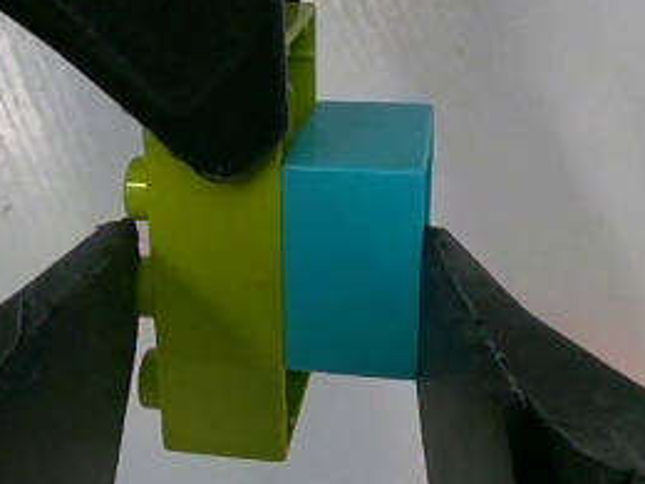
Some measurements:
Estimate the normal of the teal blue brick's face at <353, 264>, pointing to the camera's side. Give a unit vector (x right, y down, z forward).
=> x=-0.14, y=0.36, z=-0.92
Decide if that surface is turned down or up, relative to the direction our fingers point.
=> Up.
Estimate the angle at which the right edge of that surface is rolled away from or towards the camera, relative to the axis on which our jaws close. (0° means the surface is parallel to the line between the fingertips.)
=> 8 deg towards.
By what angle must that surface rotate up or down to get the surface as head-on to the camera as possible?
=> Turn it 22 deg up.
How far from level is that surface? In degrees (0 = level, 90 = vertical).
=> 16 deg.
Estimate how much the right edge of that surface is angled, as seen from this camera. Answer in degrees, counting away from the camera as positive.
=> -7
